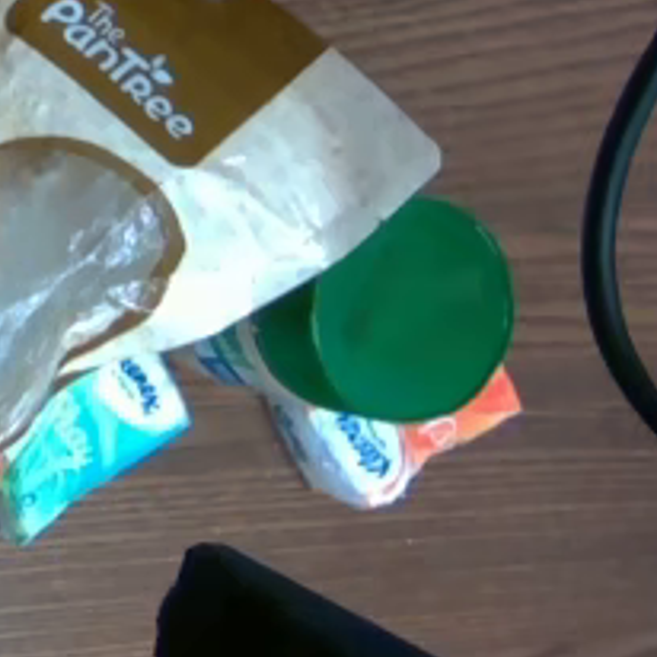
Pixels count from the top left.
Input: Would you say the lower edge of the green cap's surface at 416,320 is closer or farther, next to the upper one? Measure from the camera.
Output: farther
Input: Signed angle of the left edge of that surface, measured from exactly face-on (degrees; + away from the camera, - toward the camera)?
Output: -43
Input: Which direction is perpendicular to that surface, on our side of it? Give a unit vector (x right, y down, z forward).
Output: [0.63, 0.11, -0.77]
